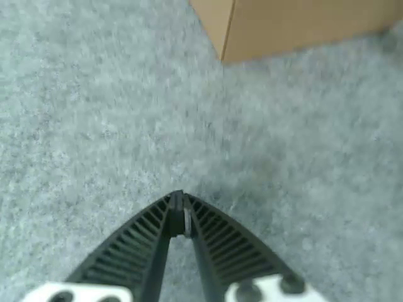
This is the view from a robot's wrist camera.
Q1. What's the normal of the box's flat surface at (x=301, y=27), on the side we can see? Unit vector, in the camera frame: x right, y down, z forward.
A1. (0.33, 0.86, -0.39)

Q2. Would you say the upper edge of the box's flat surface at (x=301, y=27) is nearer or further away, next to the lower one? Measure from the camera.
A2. nearer

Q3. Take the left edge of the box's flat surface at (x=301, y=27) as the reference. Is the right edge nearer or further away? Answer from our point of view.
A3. further away

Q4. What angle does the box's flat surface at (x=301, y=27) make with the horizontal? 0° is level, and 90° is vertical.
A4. 89 degrees

